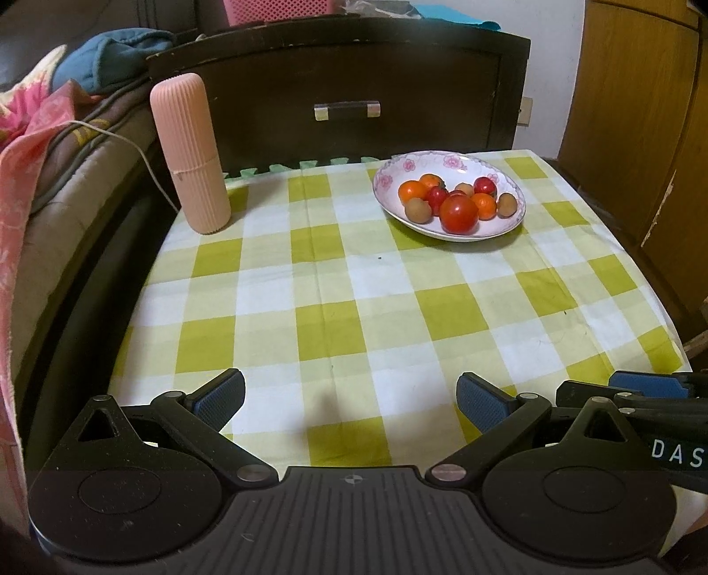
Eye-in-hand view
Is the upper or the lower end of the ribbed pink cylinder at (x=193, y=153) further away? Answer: lower
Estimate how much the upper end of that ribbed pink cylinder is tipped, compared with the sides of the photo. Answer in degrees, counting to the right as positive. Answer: -13
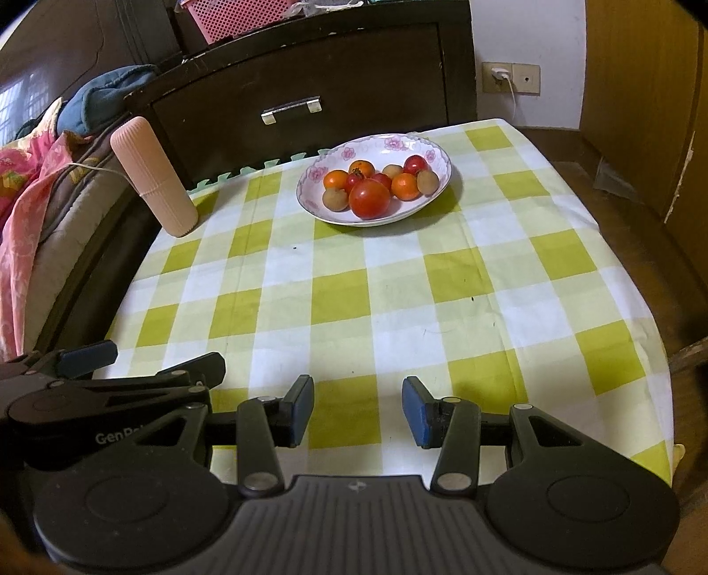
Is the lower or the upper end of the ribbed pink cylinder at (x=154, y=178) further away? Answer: lower
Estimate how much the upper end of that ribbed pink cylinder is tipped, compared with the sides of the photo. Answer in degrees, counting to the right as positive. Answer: -31
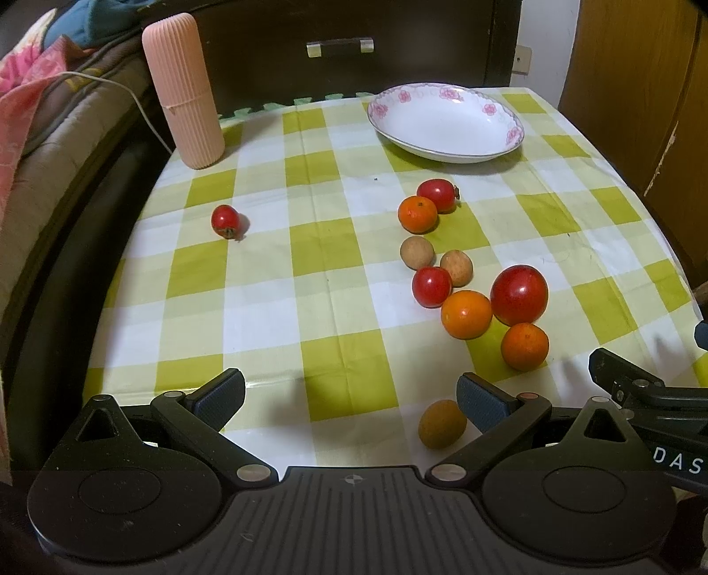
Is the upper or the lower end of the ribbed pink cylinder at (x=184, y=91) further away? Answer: lower
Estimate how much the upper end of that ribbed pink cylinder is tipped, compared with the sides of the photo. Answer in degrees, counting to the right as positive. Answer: -13
